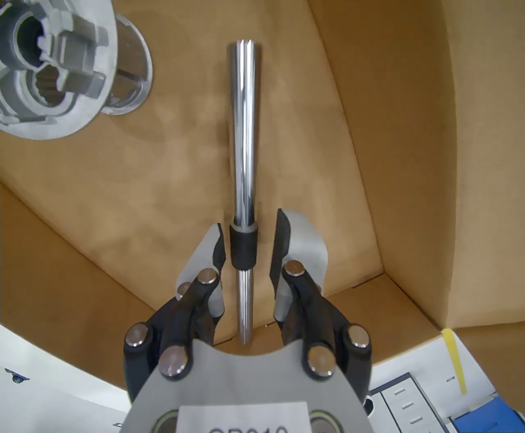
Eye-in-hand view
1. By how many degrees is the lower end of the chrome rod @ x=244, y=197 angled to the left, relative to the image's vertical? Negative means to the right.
0
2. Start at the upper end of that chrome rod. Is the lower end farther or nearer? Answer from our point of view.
Farther
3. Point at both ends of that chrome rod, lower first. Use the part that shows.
x=244, y=344 and x=245, y=39
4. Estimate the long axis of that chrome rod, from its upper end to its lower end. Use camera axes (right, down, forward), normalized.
[-0.05, 0.87, 0.50]
